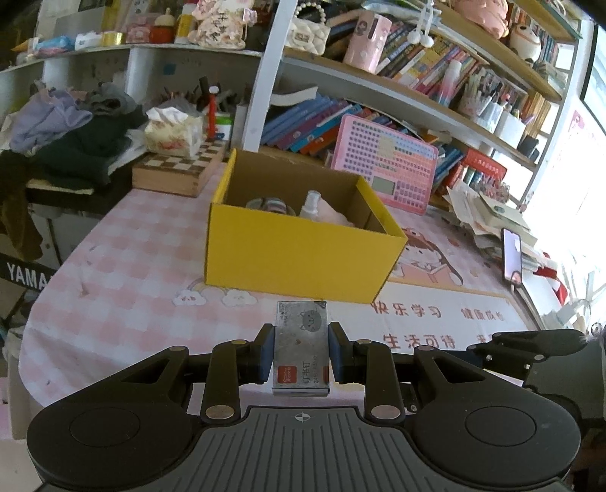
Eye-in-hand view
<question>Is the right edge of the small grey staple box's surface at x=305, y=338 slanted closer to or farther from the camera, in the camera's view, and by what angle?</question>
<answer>0°</answer>
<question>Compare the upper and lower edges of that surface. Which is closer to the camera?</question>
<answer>Lower</answer>
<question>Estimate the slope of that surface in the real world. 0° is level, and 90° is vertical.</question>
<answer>17°</answer>
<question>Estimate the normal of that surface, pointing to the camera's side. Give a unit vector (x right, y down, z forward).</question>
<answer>x=0.00, y=-0.73, z=-0.68</answer>
